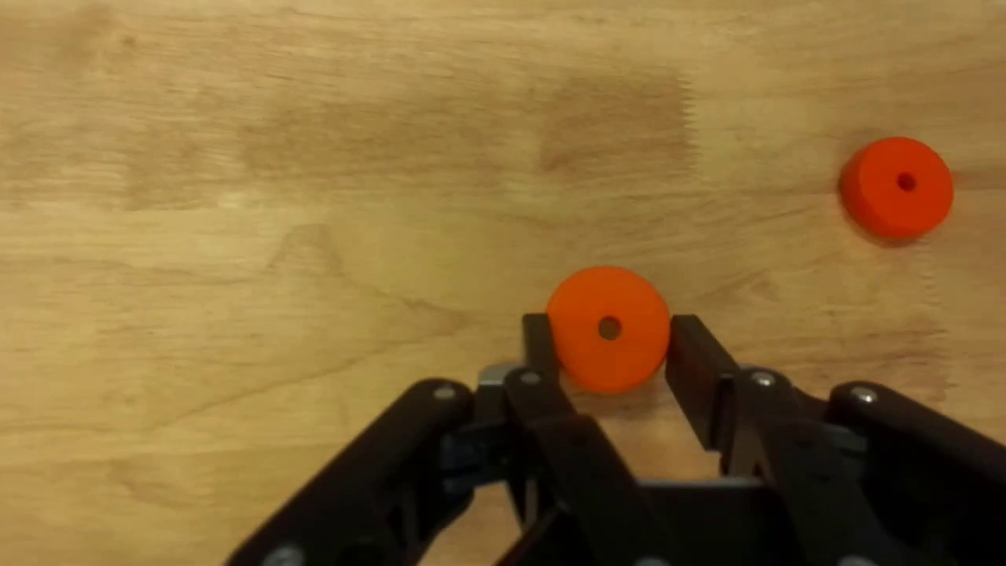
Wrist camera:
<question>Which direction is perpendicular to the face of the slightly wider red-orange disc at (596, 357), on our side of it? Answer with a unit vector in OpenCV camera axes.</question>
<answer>(-0.08, -0.22, -0.97)</answer>
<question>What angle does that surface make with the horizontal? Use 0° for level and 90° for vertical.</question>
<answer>10°</answer>
